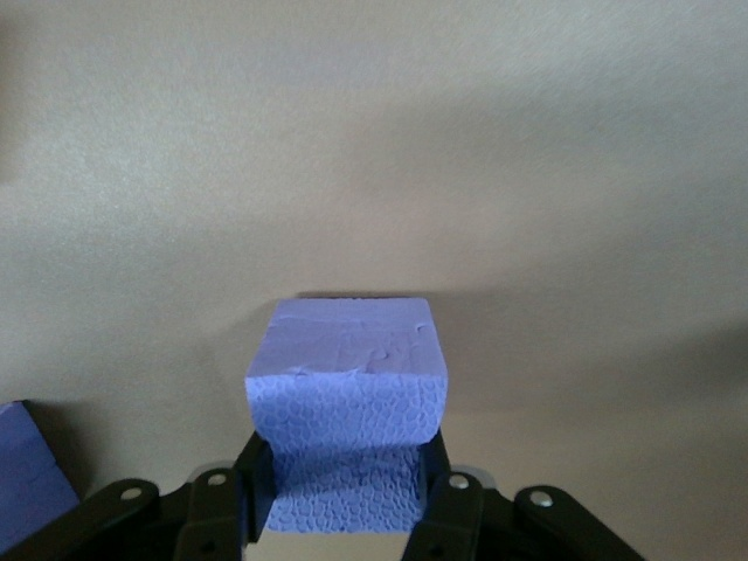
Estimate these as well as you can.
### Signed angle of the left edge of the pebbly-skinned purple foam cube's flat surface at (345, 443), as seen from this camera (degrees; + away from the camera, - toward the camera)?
3

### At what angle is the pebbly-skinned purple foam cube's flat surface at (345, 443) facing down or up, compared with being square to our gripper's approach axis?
13° down

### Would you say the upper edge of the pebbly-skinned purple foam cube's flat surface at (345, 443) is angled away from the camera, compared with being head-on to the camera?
no

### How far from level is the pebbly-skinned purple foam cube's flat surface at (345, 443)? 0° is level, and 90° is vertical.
0°

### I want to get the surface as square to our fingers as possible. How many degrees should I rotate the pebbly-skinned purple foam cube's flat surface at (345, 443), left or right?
turn it 1° left

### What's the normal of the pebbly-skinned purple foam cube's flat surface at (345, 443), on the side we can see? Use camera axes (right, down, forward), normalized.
x=0.00, y=0.29, z=-0.96

